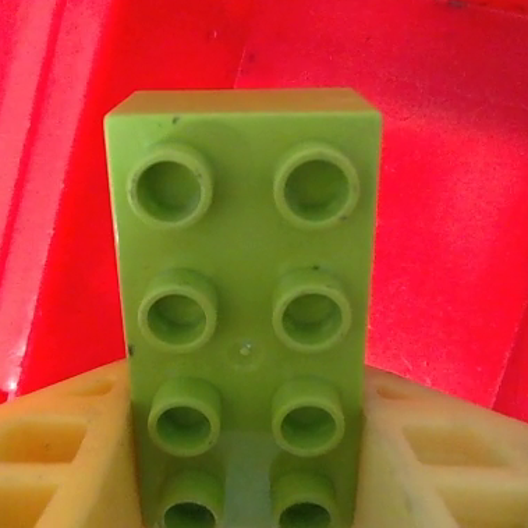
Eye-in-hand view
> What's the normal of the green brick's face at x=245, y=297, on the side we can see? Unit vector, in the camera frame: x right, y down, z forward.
[0.01, 0.39, -0.92]
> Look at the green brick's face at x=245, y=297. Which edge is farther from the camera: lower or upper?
lower
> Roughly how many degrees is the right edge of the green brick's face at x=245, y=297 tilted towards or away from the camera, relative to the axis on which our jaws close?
1° towards
